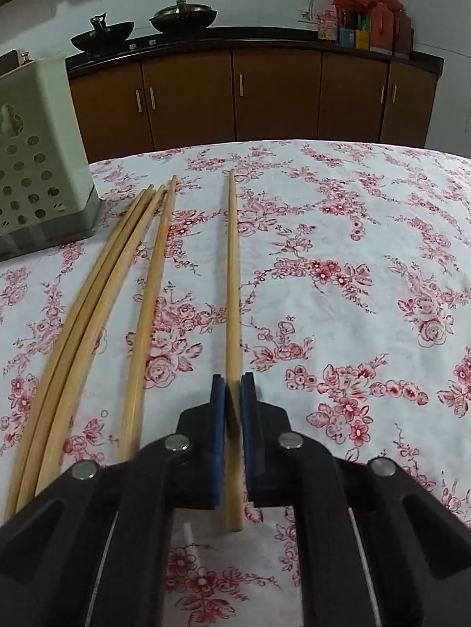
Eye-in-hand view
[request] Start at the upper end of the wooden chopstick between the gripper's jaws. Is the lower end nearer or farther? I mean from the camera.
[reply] nearer
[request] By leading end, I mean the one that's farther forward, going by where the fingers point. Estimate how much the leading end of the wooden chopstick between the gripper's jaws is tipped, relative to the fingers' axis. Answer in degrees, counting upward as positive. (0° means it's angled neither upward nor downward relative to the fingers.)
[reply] 37
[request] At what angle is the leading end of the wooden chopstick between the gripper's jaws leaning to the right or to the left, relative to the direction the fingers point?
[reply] 0°
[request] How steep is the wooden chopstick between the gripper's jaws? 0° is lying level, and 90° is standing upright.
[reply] 0°
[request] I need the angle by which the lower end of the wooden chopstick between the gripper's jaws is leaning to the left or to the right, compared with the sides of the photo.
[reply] 0°
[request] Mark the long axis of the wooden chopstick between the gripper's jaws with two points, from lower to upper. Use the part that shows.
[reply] x=234, y=531 and x=232, y=172
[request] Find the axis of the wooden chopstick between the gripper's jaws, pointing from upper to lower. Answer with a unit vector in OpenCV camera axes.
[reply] [0.01, 0.79, -0.62]
